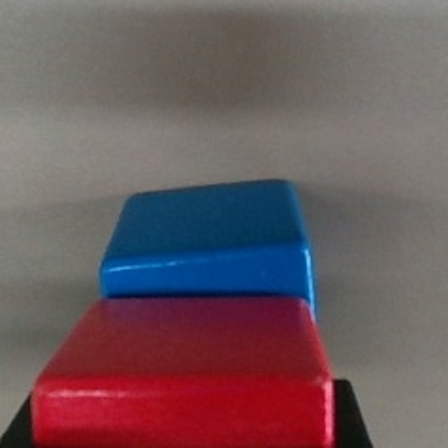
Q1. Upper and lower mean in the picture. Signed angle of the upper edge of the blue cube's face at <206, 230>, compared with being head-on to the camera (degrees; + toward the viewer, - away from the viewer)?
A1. -67

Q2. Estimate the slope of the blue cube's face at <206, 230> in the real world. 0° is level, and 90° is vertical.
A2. 89°

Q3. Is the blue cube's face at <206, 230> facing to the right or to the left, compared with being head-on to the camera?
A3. left

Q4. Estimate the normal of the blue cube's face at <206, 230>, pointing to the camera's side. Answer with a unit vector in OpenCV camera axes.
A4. (-0.09, -0.92, -0.39)

